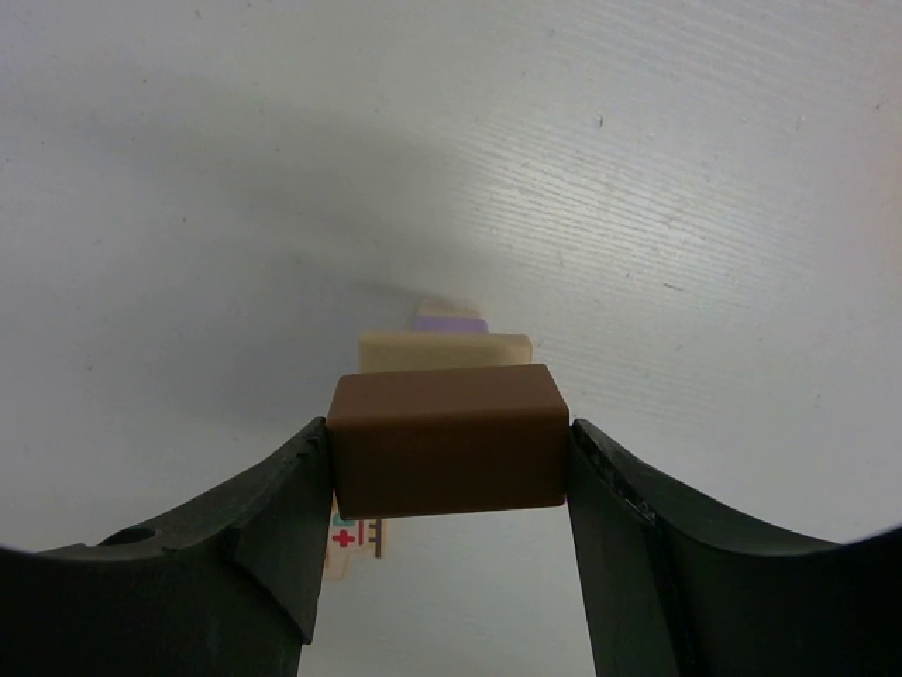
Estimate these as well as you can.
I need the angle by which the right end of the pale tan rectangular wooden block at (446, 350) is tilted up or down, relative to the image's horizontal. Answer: Up by 2 degrees.
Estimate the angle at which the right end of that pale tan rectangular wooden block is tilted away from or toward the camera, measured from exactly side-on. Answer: Away from the camera by 2 degrees.
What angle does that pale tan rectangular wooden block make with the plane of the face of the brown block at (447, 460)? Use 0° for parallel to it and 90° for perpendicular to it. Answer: 2 degrees.
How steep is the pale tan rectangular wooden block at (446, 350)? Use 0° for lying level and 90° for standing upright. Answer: 2 degrees.
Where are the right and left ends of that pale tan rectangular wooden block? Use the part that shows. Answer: (532, 348) and (359, 353)
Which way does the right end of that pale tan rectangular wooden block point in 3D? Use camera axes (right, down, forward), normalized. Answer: x=1.00, y=-0.03, z=0.04
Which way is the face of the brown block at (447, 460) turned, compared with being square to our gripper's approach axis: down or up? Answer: Up.
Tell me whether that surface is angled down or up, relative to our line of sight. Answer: Down.
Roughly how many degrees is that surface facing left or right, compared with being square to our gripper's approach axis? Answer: Right by 1 degree.
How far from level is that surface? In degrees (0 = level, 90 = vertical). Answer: 5 degrees.
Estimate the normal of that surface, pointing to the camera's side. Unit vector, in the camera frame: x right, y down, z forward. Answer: x=0.01, y=0.33, z=-0.94
